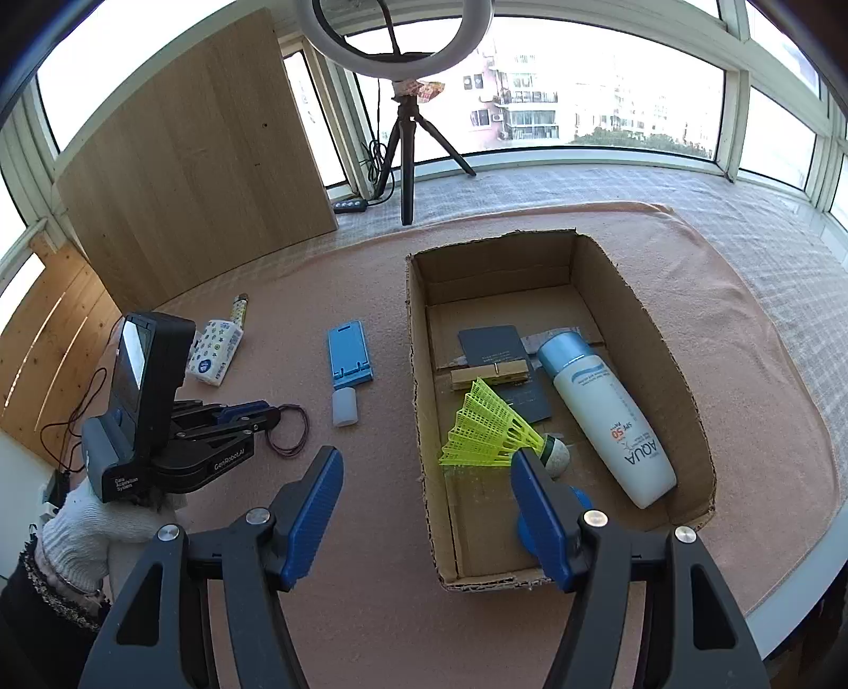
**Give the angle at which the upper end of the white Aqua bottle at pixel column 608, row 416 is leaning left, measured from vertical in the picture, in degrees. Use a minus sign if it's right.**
34

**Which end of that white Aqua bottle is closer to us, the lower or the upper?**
lower

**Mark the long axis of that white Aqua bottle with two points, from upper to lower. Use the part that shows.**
column 550, row 338 and column 658, row 498

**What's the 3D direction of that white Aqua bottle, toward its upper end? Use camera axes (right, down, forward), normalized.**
x=-0.33, y=-0.67, z=0.66

